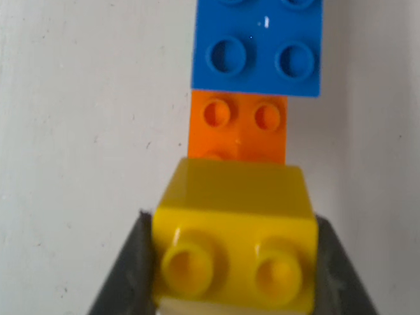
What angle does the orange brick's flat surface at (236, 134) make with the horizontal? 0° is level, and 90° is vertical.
6°.
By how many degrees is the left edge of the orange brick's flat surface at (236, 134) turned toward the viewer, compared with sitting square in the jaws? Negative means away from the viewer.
1
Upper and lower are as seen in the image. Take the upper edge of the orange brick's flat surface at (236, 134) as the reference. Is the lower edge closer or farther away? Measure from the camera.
Farther away.
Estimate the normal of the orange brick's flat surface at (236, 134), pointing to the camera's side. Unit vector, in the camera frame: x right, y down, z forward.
(-0.03, 0.24, -0.97)
